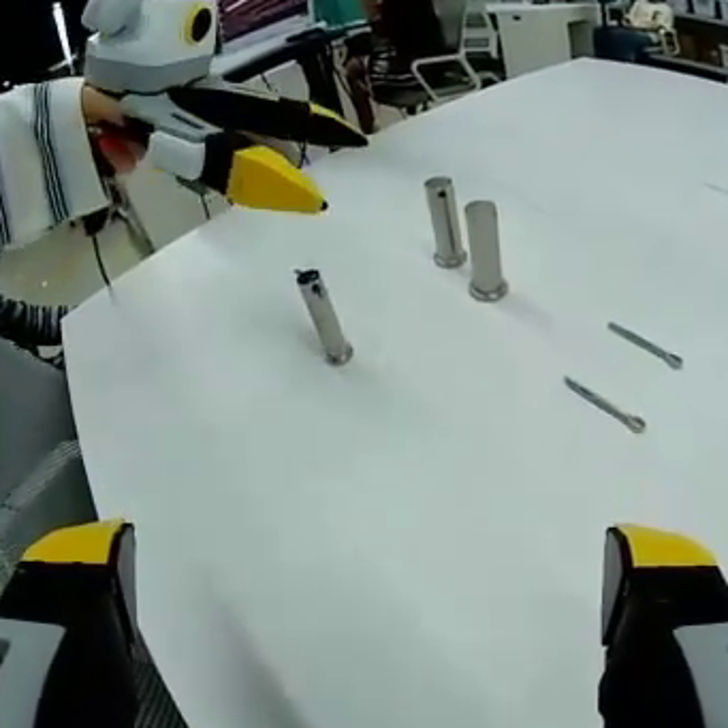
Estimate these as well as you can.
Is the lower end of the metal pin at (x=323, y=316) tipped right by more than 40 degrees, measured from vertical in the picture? no
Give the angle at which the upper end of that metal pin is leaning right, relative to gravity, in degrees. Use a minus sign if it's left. -1
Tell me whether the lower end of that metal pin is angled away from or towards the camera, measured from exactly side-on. away from the camera
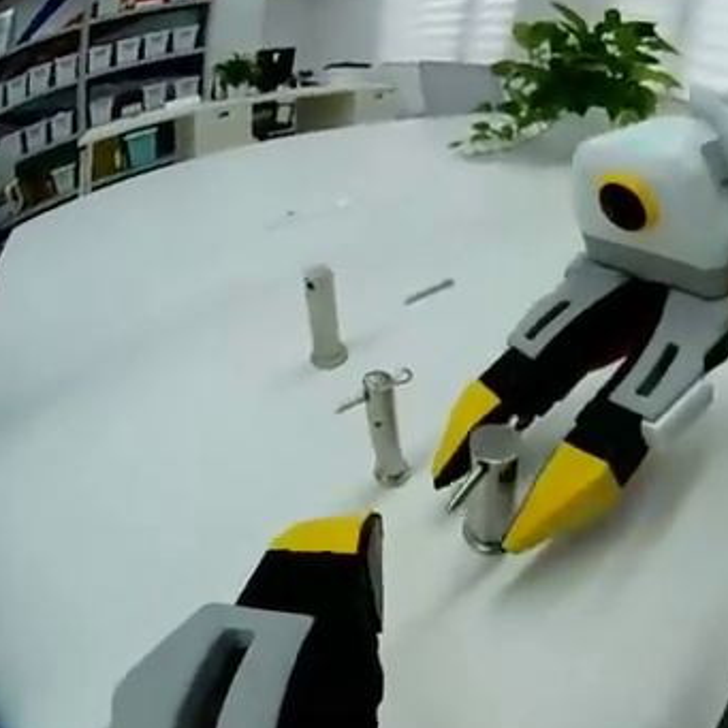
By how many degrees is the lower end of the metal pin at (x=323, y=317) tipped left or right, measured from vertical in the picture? right by 8 degrees
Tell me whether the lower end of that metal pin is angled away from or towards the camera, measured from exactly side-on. away from the camera
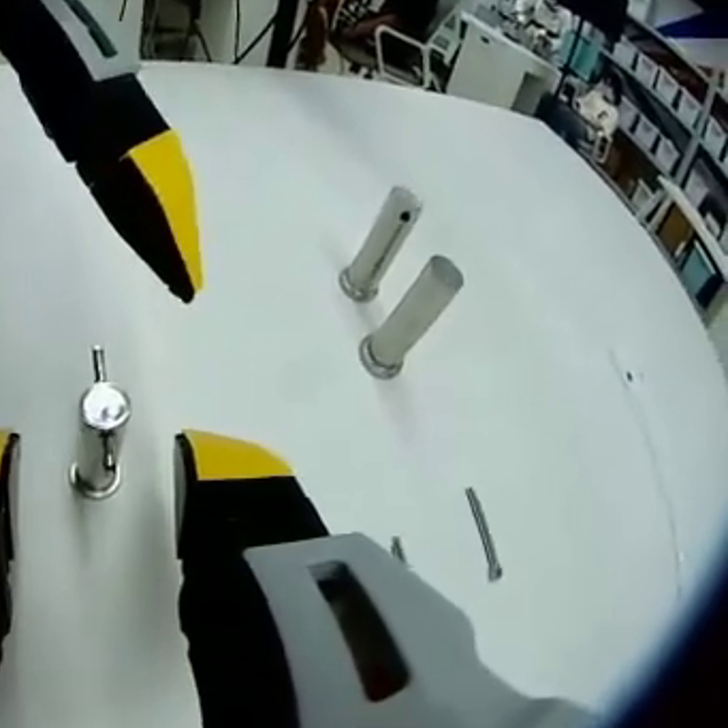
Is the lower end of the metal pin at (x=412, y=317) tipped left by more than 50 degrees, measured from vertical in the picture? no
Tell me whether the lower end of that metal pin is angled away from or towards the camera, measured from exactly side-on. away from the camera
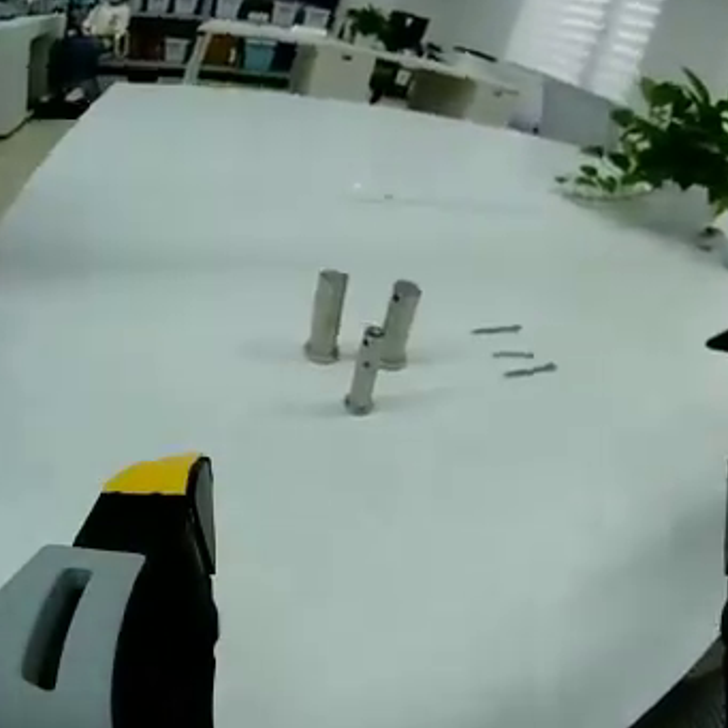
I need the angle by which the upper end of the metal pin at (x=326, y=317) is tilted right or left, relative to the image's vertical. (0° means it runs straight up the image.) right by 8 degrees
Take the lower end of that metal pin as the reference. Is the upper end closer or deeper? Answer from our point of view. closer
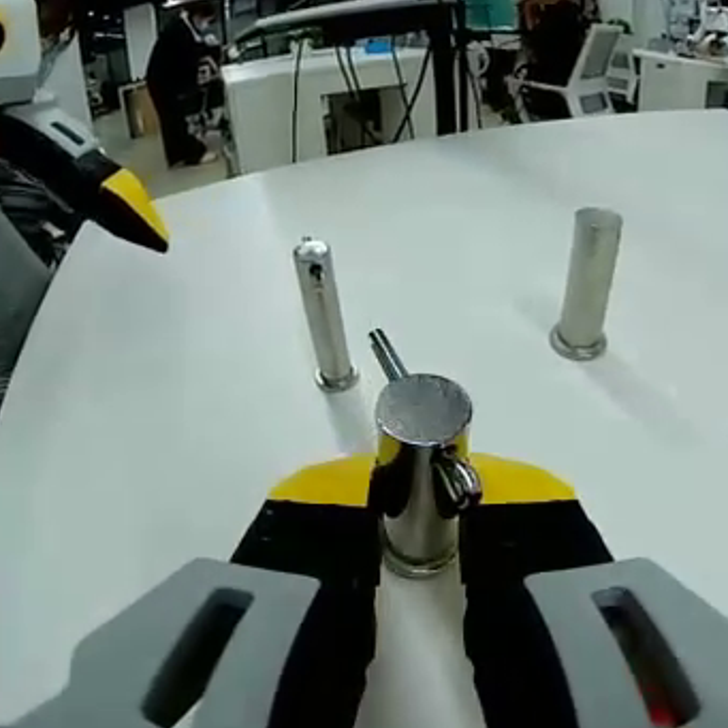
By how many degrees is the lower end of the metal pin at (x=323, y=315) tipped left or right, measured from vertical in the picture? right by 11 degrees
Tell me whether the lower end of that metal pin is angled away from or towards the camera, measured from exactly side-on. away from the camera
